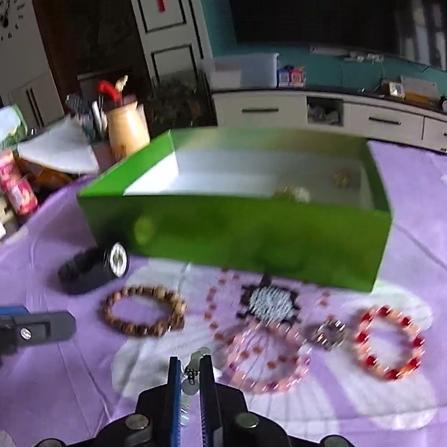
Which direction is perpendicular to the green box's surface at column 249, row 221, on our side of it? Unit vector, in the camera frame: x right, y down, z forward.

x=-0.32, y=0.56, z=-0.77

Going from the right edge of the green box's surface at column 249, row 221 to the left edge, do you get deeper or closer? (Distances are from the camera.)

deeper

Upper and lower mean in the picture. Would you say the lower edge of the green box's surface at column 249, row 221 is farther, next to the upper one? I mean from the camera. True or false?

true

